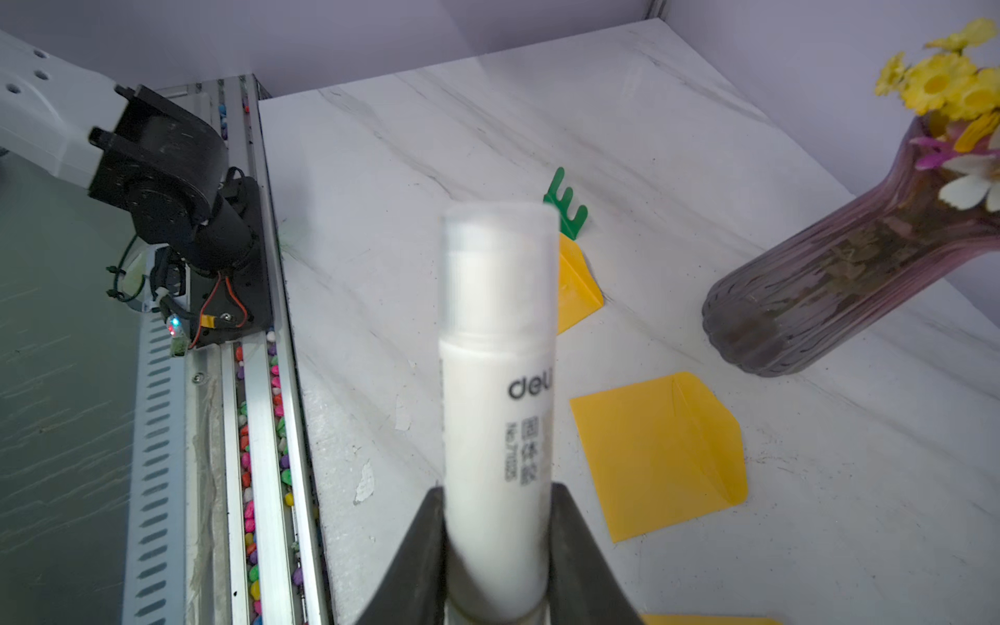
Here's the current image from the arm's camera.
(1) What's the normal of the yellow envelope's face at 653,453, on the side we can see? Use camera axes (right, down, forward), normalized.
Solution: (0.04, -0.45, -0.89)
